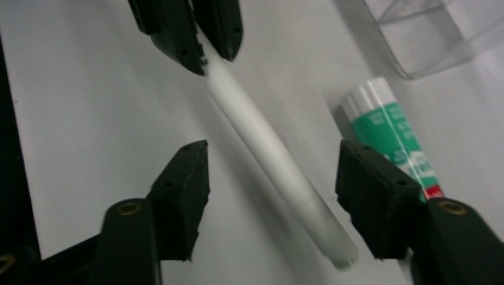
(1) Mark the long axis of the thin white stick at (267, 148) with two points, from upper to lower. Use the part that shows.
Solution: (190, 37) and (348, 266)
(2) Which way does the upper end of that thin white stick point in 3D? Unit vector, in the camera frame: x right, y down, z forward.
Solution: [-0.55, -0.80, 0.23]
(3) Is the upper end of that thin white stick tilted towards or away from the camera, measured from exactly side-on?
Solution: Away
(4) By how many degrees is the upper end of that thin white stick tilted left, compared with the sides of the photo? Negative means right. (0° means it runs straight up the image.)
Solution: 35
